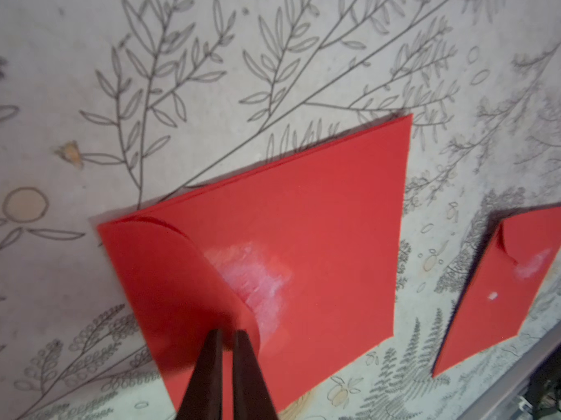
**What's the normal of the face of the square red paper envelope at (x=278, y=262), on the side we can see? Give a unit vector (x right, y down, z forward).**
[0.54, 0.38, -0.75]

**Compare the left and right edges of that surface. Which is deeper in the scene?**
right

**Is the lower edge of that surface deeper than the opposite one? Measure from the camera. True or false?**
true

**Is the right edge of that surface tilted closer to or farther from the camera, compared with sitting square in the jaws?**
farther

